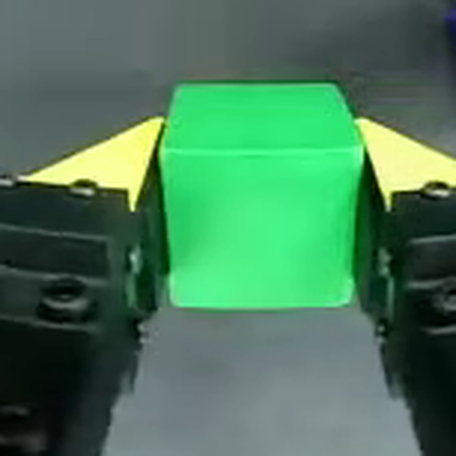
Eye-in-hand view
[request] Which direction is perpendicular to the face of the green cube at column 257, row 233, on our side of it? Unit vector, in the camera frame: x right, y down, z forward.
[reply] (-0.06, 0.57, -0.82)
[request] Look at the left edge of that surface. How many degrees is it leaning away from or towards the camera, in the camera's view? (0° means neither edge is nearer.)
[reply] 1° away
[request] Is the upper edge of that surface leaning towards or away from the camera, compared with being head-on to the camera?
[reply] Towards
